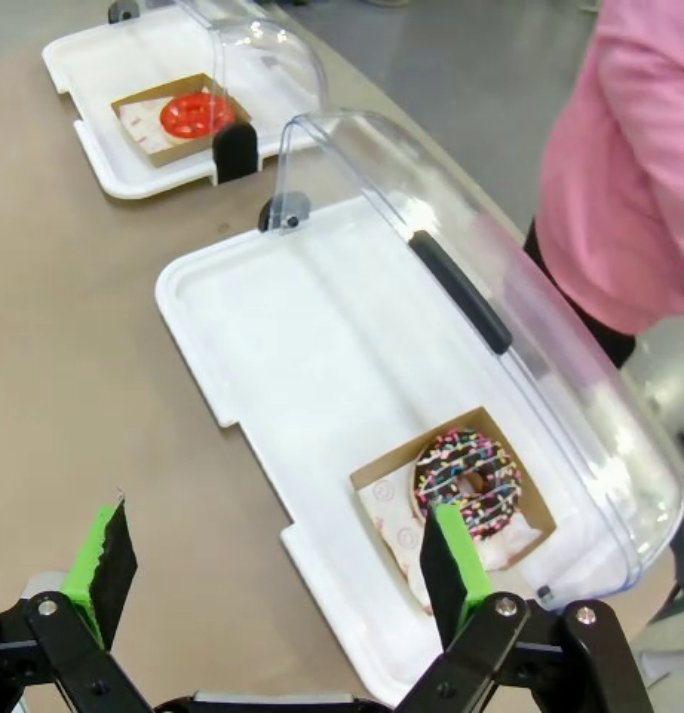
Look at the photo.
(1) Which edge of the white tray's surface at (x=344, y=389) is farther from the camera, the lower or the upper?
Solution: The upper edge
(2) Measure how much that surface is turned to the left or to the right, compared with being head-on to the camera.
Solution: To the right by 12 deg
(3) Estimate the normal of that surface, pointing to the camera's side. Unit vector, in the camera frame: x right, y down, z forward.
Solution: [0.18, -0.49, -0.85]
